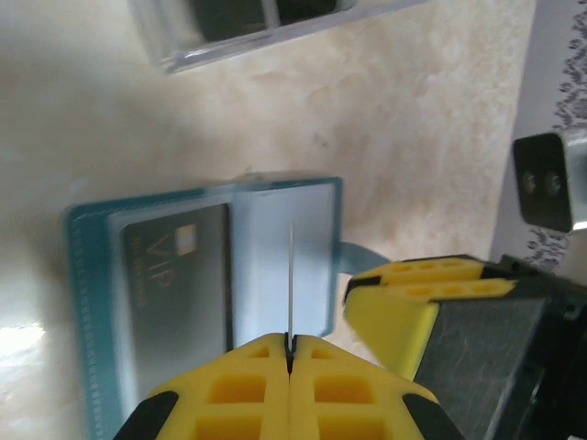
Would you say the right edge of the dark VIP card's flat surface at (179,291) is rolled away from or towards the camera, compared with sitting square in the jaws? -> Away from the camera.
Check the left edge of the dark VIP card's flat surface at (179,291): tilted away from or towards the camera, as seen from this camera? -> Towards the camera.
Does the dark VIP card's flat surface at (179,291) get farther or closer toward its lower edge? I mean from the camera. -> Farther.
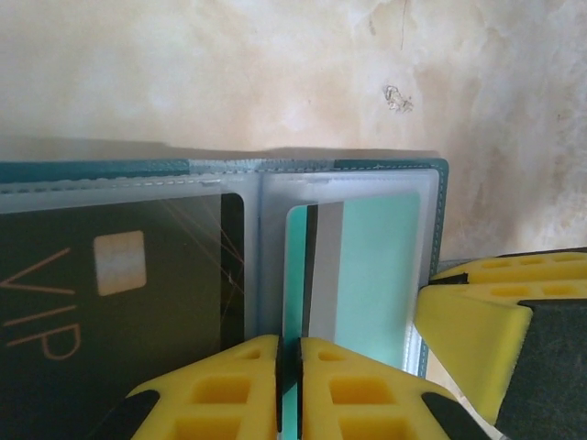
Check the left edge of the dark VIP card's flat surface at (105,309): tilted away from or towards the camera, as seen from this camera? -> Towards the camera.
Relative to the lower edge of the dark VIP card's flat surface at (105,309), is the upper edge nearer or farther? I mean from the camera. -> Nearer.
